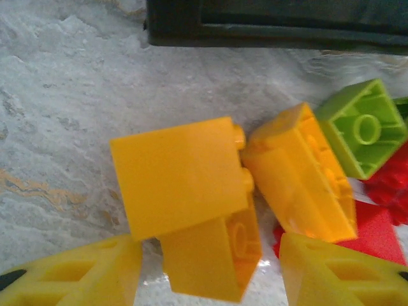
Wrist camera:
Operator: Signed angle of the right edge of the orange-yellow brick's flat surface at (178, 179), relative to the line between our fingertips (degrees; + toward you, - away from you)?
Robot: -15
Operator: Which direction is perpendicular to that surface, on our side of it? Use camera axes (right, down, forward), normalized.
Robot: x=0.23, y=0.05, z=-0.97
